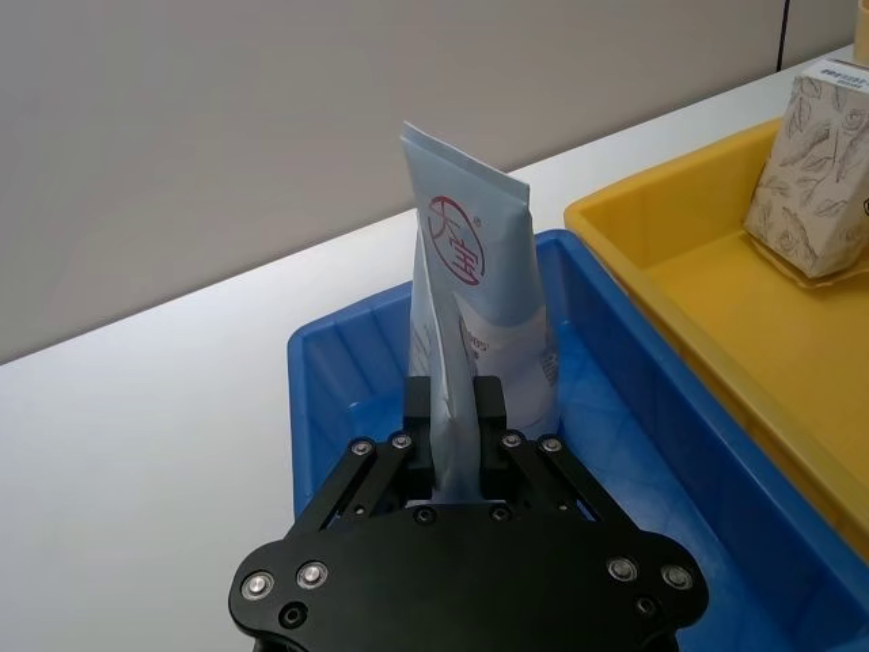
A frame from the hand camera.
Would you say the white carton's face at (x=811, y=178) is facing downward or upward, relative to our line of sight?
Downward
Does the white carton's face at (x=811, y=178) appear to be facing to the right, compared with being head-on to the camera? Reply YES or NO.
NO
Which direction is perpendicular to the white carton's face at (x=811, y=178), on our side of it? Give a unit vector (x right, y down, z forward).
[-0.96, 0.23, -0.14]
